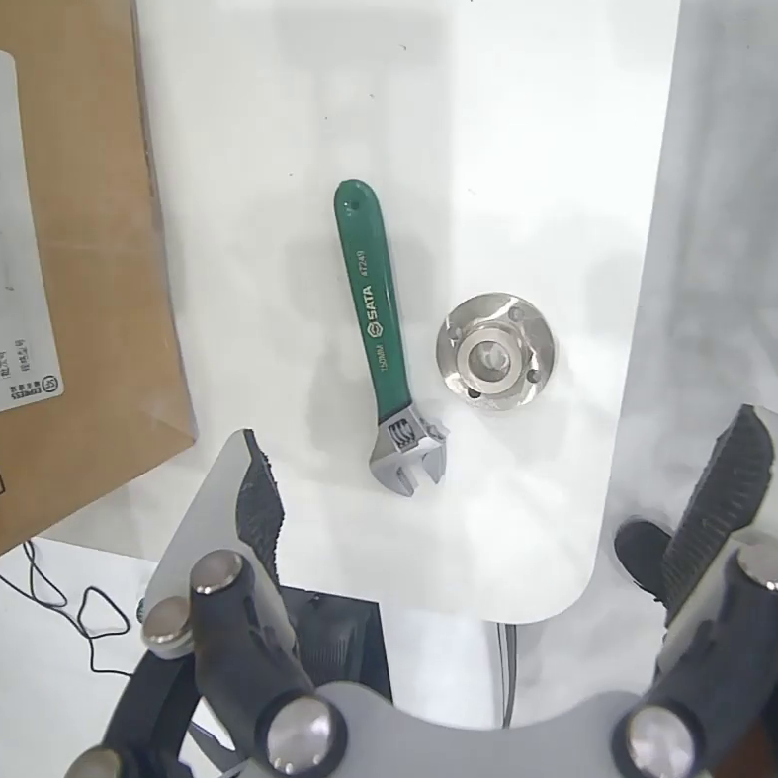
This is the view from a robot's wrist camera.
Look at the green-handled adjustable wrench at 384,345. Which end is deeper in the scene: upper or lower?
lower
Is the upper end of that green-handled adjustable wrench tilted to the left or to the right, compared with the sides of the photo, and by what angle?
11° left
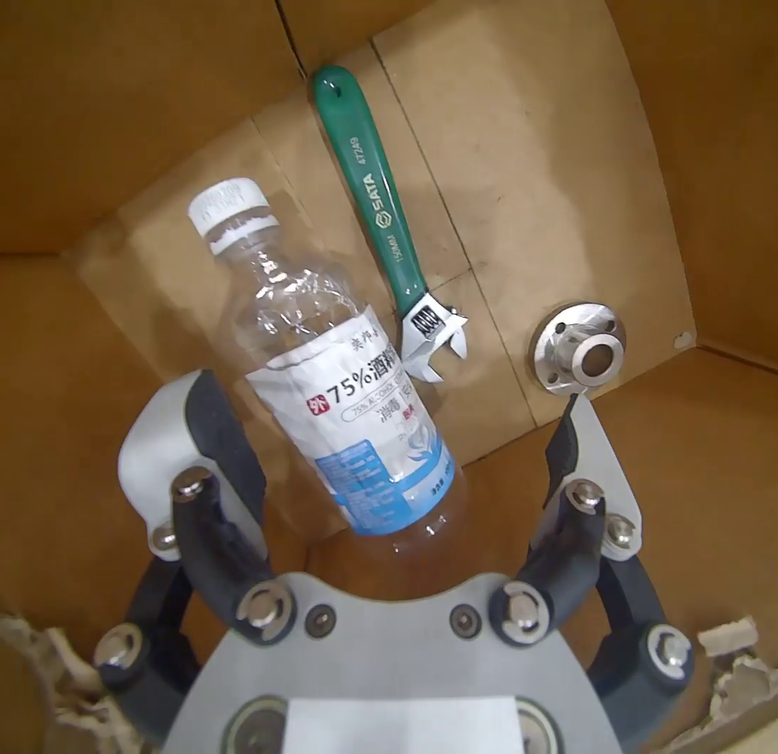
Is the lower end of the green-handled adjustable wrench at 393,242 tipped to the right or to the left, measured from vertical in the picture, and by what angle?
21° right
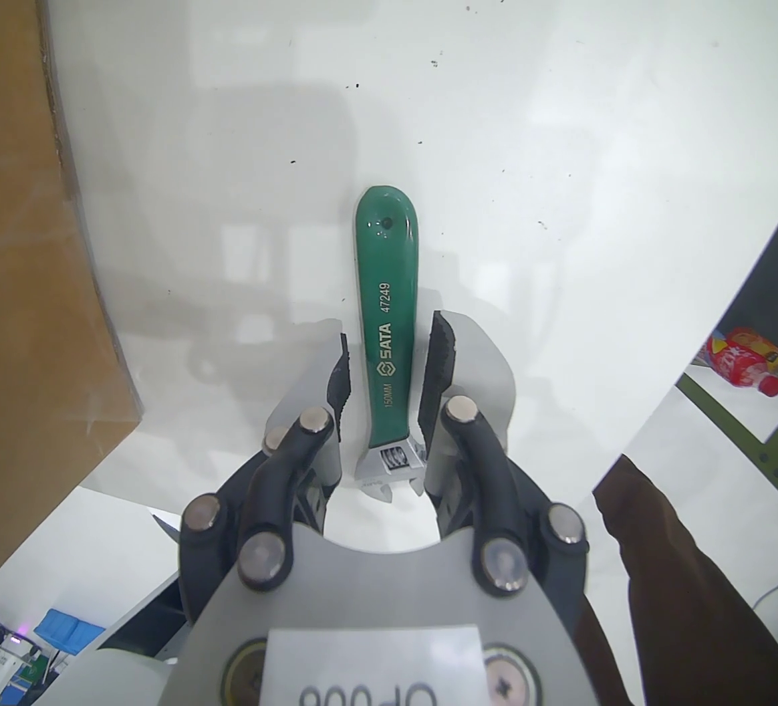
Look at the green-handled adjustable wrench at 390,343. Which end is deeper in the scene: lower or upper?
lower
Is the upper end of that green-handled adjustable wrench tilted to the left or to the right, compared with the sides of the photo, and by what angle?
1° left
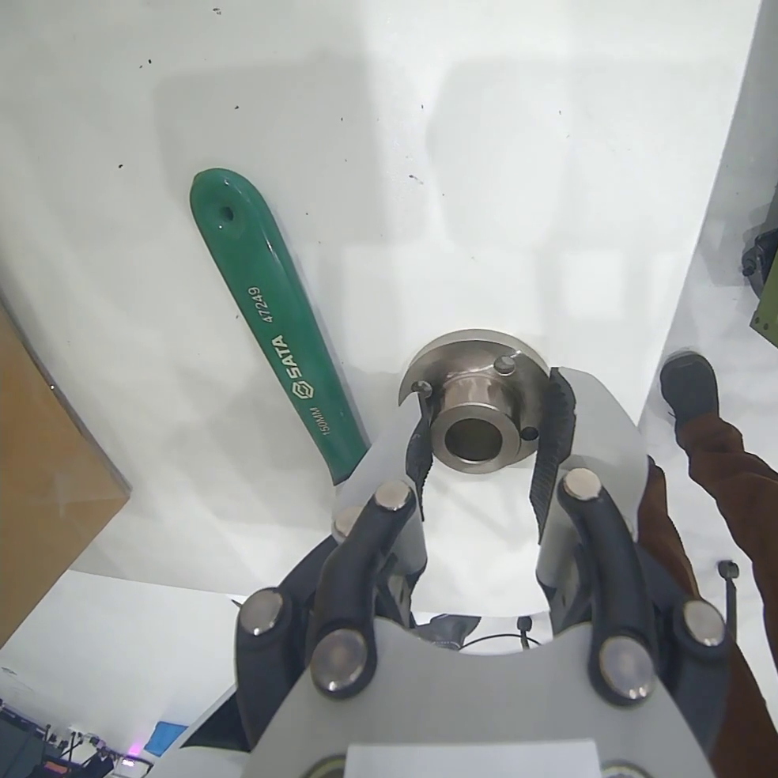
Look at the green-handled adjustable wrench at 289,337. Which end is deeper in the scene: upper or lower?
lower
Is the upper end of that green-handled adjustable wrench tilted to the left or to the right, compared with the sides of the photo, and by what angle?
26° left
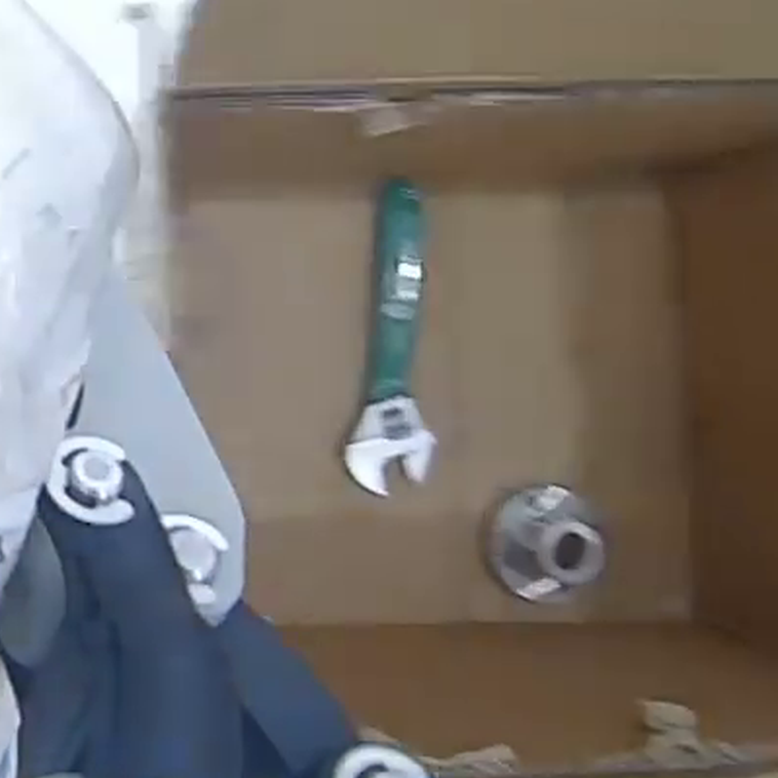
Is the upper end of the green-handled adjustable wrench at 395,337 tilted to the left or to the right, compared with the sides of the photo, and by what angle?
3° right
